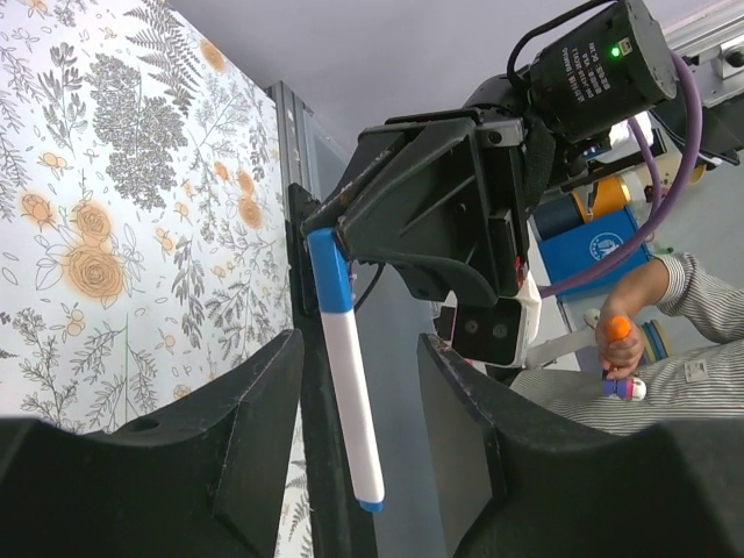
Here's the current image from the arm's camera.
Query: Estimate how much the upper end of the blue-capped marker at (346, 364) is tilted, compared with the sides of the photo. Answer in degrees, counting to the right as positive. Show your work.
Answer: Ends: upper (323, 228); lower (372, 512)
Result: -10
